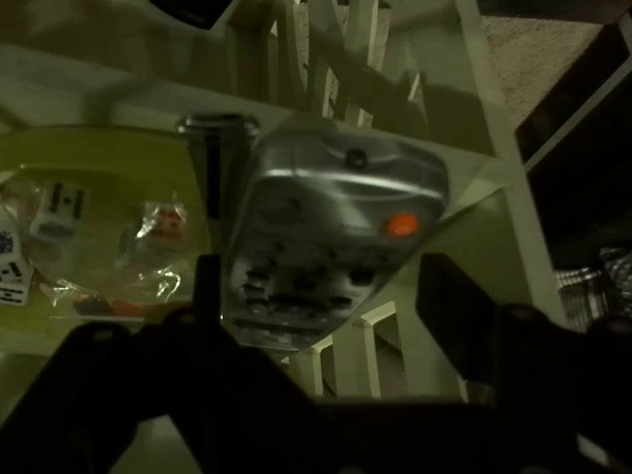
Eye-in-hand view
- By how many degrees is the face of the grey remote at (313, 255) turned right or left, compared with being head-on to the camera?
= left by 4 degrees
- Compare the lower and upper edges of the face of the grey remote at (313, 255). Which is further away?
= lower
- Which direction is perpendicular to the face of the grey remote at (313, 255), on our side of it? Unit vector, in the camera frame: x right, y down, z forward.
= x=-0.03, y=0.86, z=-0.50
